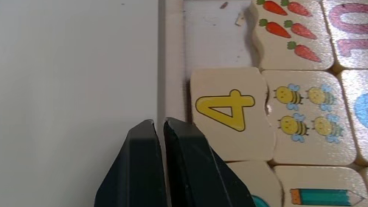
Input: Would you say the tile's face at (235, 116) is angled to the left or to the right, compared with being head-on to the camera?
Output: To the right.
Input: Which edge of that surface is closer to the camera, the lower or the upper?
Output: The lower edge.
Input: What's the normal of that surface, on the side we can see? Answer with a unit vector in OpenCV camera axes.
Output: (0.07, -0.41, -0.91)
